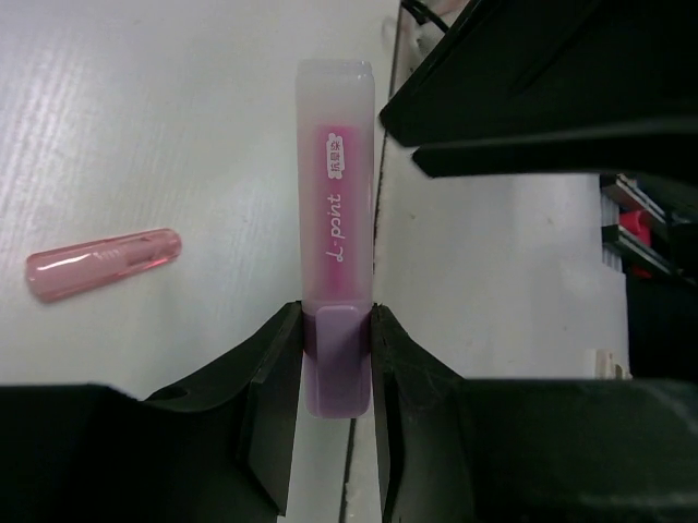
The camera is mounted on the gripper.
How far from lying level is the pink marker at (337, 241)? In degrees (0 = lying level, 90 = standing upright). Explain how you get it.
Ends: upper (334, 60); lower (341, 417)
Axis, lower to upper (right, down, forward): [-0.01, -0.98, -0.20]
Up: [0.61, -0.13, -0.78]
Result: 16°
